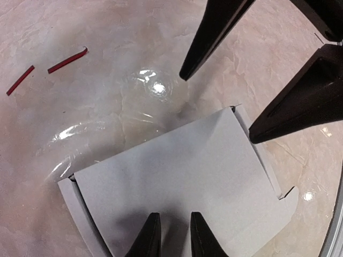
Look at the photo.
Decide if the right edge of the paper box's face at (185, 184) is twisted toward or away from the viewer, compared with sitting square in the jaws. Away from the viewer
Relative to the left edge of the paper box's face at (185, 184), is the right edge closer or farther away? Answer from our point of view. Farther away
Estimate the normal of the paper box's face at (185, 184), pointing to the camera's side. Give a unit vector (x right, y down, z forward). [0.15, -0.26, -0.95]
